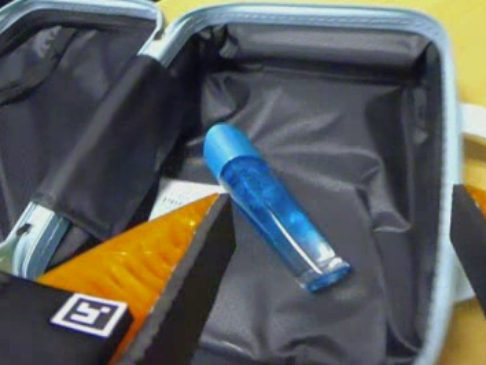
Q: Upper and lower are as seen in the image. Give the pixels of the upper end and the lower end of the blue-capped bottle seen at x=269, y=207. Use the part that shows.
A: x=211, y=127 and x=333, y=284
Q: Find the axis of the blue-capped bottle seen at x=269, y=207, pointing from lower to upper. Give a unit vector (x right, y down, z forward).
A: (-0.49, -0.80, 0.34)
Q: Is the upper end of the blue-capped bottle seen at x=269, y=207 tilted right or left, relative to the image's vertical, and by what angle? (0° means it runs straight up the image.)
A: left by 38 deg
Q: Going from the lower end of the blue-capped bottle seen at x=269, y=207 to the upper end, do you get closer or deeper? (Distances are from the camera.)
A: deeper
